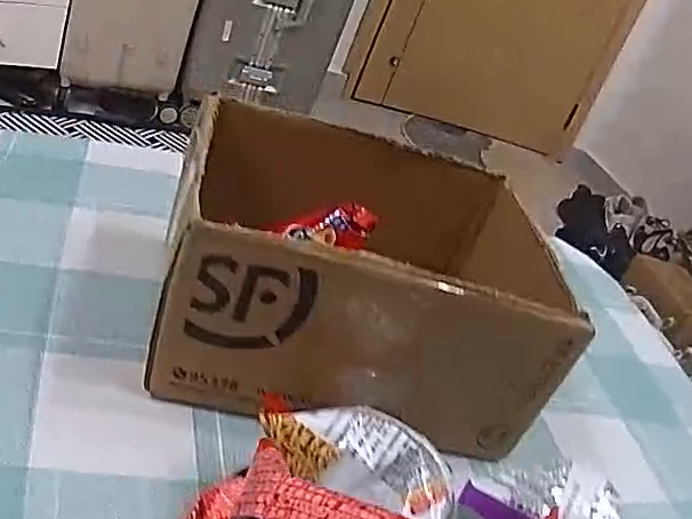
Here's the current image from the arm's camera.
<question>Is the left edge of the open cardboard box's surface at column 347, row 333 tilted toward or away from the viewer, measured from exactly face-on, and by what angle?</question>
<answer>5 deg toward the viewer</answer>
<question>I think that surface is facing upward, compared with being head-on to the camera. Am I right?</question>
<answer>no</answer>
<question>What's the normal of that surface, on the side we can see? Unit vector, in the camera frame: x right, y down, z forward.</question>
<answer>[0.07, 0.52, -0.85]</answer>
